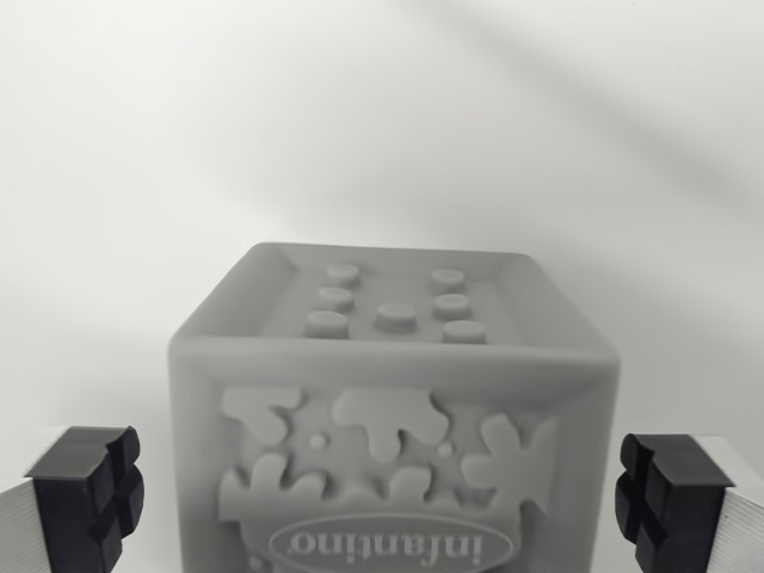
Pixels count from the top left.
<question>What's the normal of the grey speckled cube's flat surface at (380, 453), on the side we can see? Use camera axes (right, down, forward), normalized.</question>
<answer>(0.01, 0.27, -0.96)</answer>
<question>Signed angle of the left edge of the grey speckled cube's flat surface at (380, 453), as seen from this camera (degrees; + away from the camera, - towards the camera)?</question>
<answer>-1</answer>
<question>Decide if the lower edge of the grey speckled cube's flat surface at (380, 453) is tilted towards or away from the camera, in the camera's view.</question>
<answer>away</answer>
